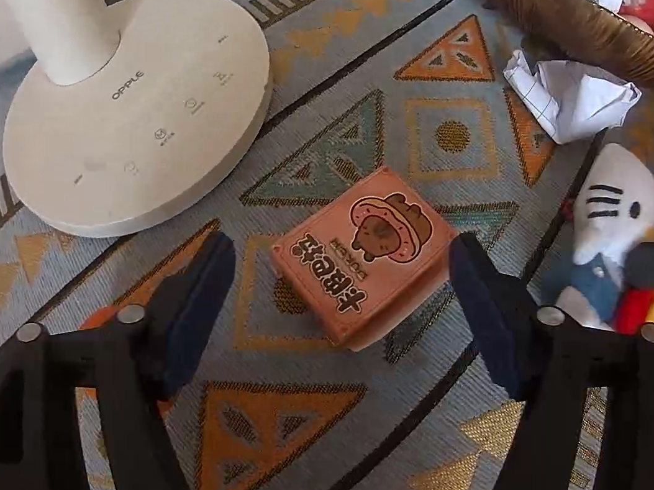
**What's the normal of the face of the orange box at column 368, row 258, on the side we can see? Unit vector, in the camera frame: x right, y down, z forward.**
(-0.04, -0.37, -0.93)

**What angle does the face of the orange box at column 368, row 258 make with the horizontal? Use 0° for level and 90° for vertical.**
4°.

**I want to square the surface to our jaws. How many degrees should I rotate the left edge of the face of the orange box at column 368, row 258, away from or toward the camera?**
Turn it toward the camera by 2°.

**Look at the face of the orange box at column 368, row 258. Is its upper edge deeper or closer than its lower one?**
Deeper.

